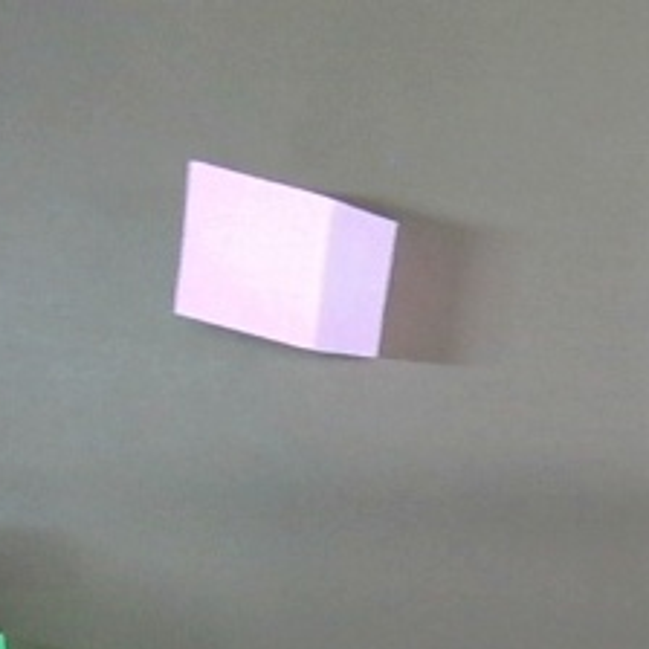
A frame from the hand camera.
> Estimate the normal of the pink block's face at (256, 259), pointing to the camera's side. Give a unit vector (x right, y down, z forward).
x=-0.45, y=-0.01, z=-0.89
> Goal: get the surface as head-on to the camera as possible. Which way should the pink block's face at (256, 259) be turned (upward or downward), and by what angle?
turn it 3 deg down
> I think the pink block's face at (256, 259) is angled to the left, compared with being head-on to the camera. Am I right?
yes
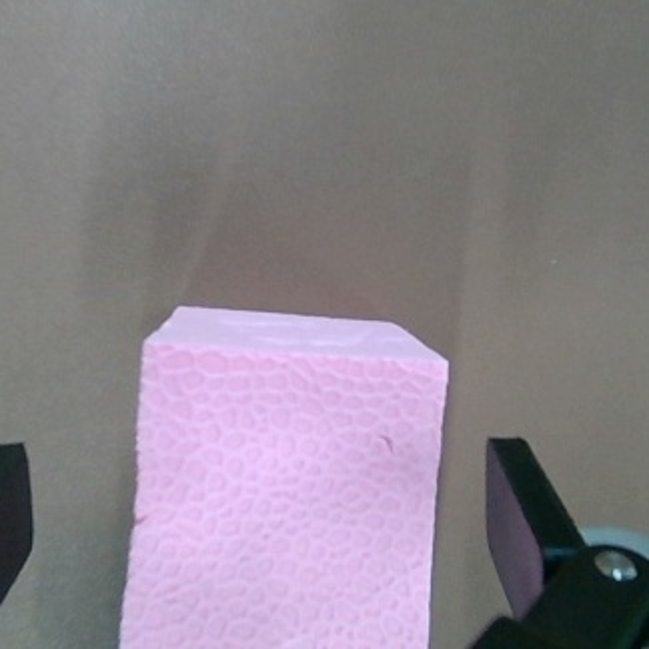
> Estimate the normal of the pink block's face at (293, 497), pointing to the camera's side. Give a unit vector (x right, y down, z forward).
x=0.09, y=0.11, z=-0.99
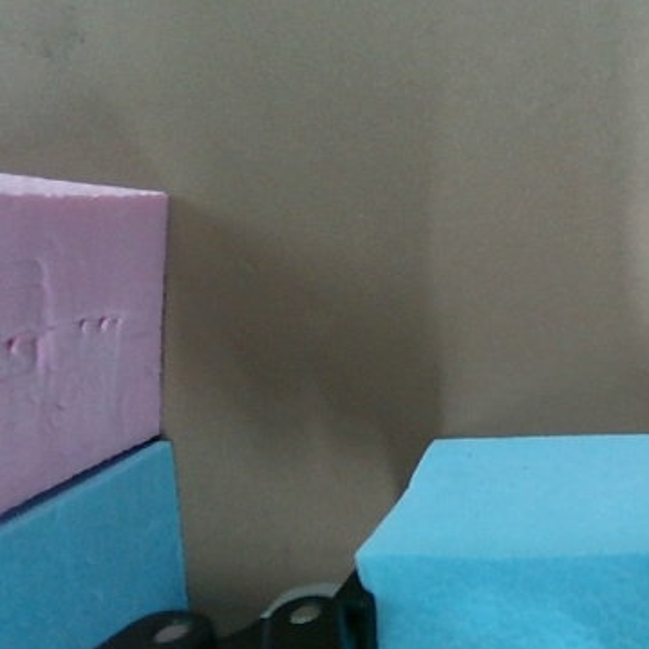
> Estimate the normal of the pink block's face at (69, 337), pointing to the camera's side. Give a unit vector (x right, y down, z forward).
x=0.91, y=0.14, z=-0.39
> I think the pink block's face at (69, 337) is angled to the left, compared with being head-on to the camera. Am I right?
no
